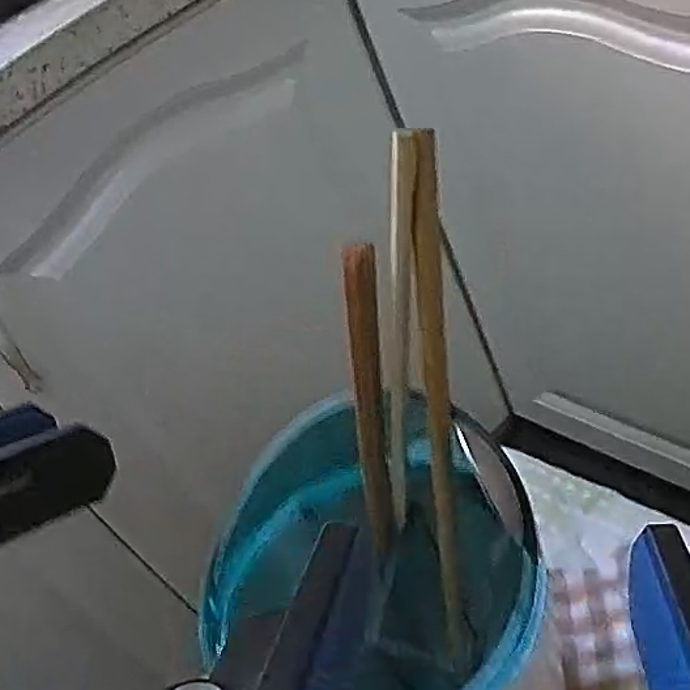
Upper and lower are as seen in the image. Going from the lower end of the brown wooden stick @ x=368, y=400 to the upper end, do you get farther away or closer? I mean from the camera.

closer

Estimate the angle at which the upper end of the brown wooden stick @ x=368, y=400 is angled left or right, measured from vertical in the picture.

4 degrees left

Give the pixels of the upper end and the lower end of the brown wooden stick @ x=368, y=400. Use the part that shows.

x=358, y=243 and x=381, y=556

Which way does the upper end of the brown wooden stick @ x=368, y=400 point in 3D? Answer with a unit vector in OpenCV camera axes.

(-0.07, -0.93, -0.35)

